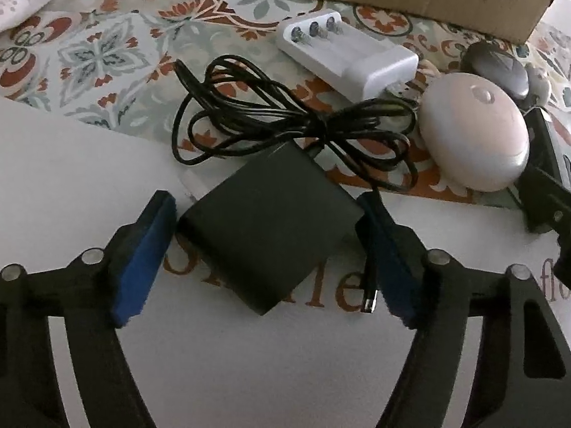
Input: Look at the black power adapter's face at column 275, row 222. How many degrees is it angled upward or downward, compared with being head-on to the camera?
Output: up by 12 deg
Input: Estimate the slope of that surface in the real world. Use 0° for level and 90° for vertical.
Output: 7 deg
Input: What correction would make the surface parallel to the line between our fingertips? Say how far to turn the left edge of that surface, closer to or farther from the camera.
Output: turn it farther from the camera by 4 deg
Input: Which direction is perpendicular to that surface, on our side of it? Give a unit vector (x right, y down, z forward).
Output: (0.15, -0.23, -0.96)
